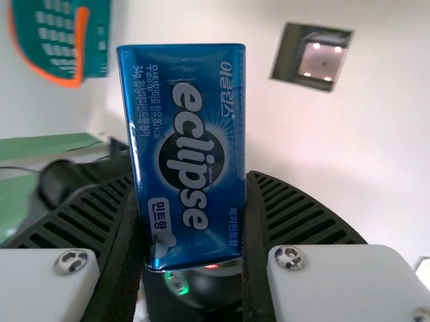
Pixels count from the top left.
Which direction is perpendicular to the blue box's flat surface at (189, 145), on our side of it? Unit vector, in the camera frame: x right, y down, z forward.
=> [0.14, 0.26, -0.96]
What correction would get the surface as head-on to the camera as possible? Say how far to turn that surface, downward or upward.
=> turn it upward by 12 degrees
